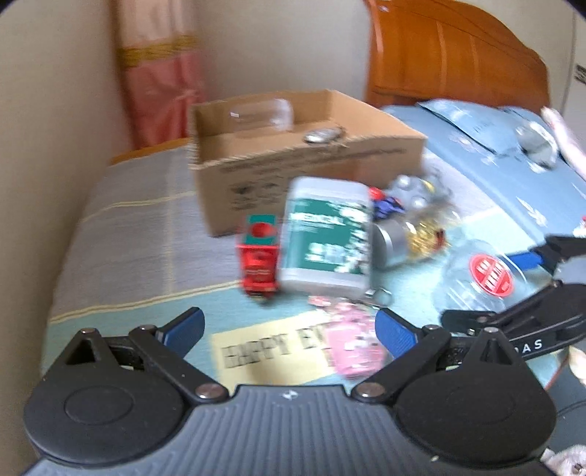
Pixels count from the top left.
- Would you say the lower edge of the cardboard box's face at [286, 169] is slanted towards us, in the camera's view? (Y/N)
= N
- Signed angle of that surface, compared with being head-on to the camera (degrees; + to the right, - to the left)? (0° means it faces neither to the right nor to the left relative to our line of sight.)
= 22
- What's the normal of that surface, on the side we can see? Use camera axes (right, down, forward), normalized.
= (0.36, 0.62, -0.69)
